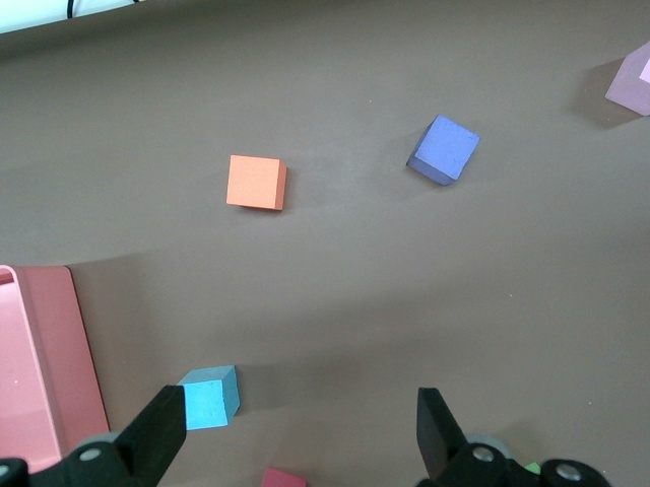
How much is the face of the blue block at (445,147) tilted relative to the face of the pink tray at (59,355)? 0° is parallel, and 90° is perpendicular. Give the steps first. Normal (right, down, forward): [-0.05, 0.04, -1.00]
Other normal: [0.97, -0.23, 0.03]
Result: 85 degrees
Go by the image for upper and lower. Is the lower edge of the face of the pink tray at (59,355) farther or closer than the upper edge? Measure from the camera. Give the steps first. Normal (right, down, forward): [0.97, -0.23, 0.03]
Result: Closer
